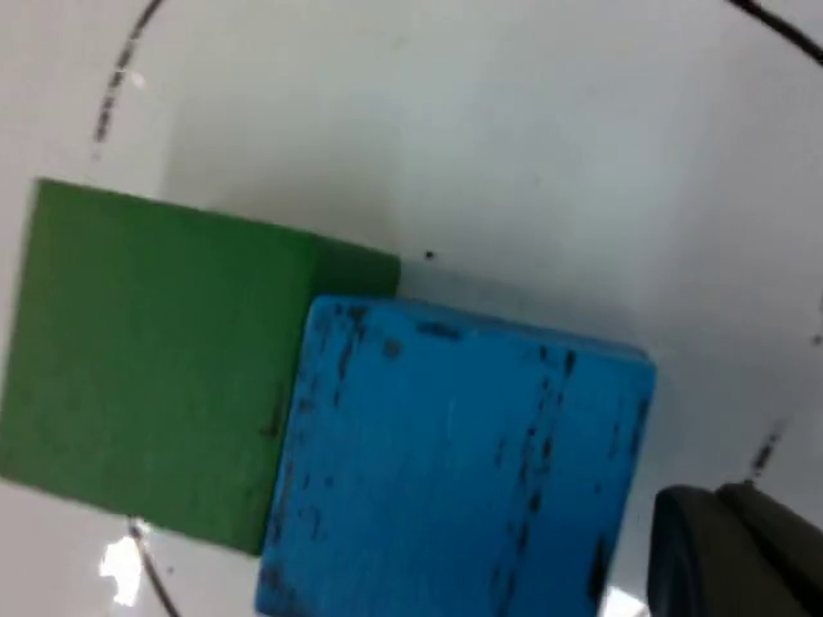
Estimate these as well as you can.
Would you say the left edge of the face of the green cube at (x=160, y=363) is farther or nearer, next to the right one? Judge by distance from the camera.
Farther

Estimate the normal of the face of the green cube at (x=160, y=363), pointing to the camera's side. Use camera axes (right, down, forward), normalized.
(-0.23, -0.02, -0.97)

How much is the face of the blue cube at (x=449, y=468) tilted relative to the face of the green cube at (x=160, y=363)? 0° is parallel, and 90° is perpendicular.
2 degrees

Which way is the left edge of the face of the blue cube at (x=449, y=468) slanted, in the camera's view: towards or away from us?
Away

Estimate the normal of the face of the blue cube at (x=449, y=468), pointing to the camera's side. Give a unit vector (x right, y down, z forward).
(-0.22, -0.04, -0.98)

